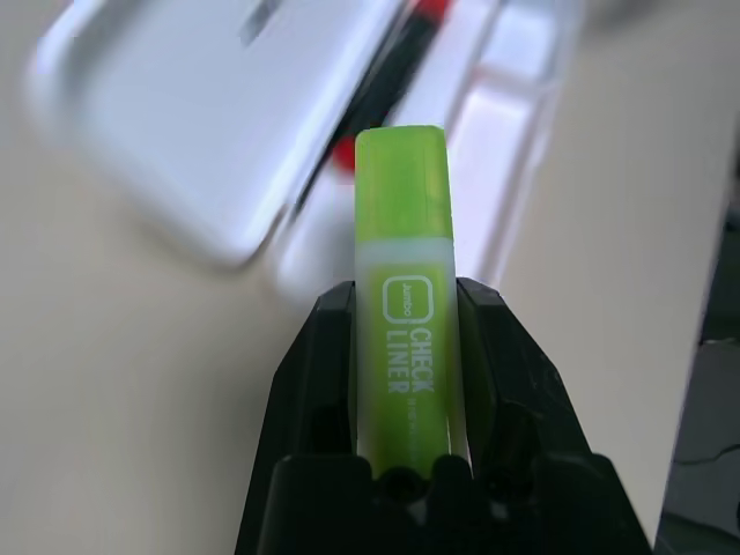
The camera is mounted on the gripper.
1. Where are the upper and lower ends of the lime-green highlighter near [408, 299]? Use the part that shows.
[399, 126] and [417, 477]
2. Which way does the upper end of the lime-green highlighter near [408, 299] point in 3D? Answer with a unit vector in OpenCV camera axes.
x=-0.03, y=-0.95, z=0.32
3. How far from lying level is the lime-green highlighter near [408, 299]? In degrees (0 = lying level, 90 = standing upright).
1 deg.
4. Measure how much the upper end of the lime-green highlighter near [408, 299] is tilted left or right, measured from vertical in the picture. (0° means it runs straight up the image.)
3 deg left.
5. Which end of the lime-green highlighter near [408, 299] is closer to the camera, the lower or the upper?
Lower.
